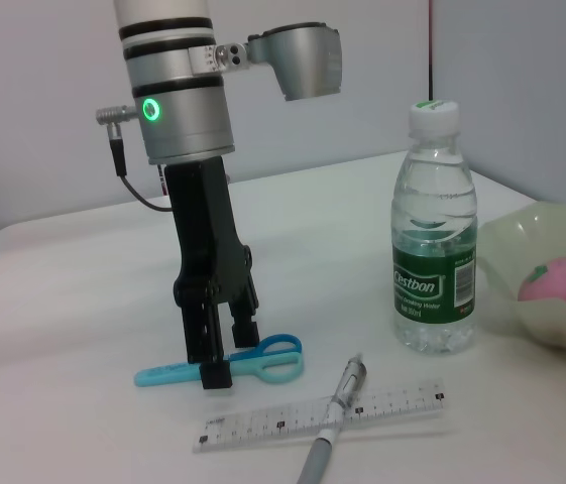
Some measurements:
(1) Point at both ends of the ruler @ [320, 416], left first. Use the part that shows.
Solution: [193, 439] and [445, 395]
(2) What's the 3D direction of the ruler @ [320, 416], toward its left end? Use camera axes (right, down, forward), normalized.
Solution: x=-0.97, y=0.20, z=0.17
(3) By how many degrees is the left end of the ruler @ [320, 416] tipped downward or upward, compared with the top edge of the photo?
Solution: 10 degrees downward
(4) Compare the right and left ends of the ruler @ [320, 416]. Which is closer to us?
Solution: the right end
